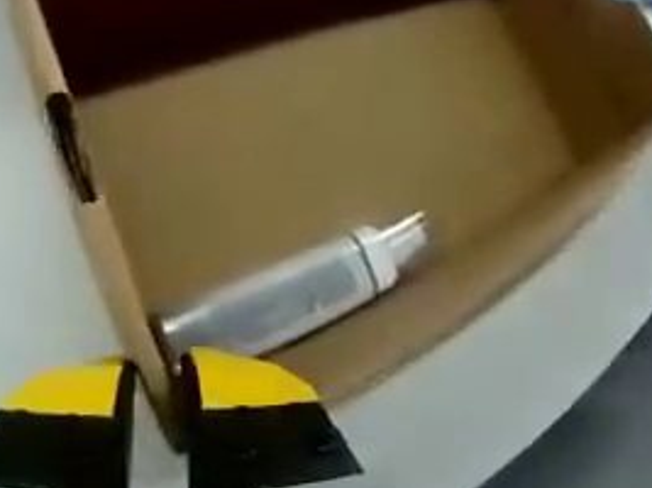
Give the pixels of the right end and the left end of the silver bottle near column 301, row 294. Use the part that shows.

column 430, row 231 and column 167, row 347

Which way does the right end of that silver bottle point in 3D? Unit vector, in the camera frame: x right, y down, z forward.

(0.82, -0.34, 0.45)

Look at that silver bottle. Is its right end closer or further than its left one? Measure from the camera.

further

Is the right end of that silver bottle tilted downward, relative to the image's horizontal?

no

